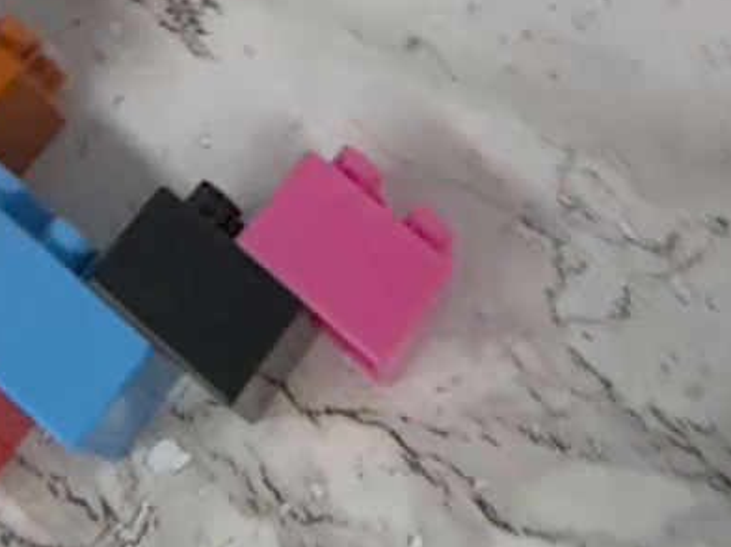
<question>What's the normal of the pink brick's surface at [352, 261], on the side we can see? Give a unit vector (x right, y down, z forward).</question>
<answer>x=-0.02, y=-0.18, z=-0.98</answer>
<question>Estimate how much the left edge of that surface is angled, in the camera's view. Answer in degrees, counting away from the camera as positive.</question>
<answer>2</answer>
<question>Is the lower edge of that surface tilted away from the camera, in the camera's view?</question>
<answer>No.</answer>
